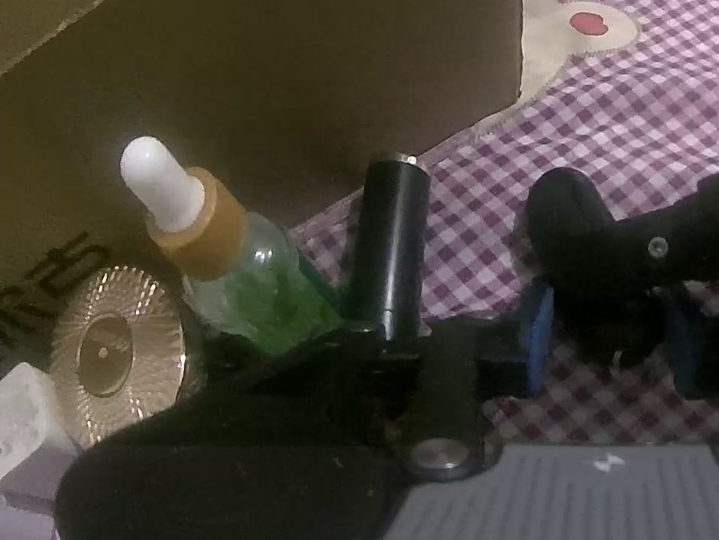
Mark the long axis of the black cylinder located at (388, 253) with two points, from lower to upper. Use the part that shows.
(383, 351) and (398, 154)
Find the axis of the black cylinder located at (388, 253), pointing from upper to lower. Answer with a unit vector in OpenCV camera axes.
[-0.10, 0.92, -0.37]
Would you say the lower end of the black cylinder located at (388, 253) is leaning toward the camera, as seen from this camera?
yes
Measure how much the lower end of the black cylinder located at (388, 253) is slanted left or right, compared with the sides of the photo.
left by 4°
